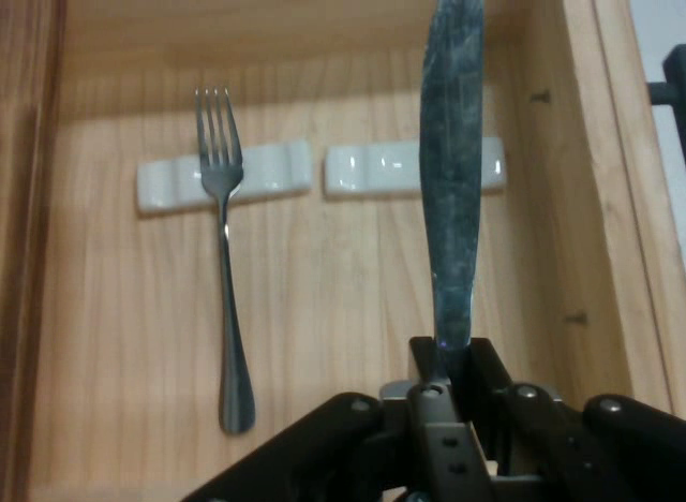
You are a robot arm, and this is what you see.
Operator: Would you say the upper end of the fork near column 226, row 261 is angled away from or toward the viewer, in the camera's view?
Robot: Away.
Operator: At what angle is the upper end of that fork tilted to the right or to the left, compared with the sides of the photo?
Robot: Left by 4°.
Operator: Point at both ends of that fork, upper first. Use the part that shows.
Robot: column 214, row 89 and column 237, row 433
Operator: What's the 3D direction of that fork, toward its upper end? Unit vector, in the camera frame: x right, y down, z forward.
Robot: [-0.10, -0.97, 0.22]
